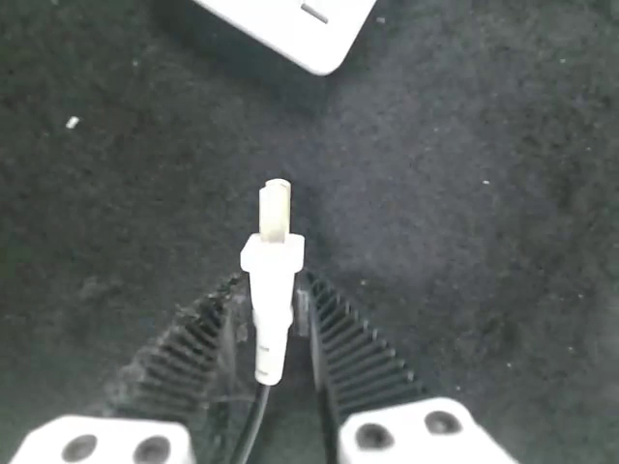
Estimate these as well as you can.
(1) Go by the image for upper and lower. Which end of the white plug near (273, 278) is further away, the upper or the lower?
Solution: The lower end.
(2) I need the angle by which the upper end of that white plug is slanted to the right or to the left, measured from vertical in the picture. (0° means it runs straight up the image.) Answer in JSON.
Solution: {"direction": "right", "degrees": 3}
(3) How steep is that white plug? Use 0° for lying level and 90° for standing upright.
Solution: 7°.
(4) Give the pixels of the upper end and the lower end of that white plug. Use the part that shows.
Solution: (278, 179) and (268, 385)
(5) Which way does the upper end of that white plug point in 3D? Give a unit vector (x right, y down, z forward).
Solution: (0.07, -0.91, -0.41)
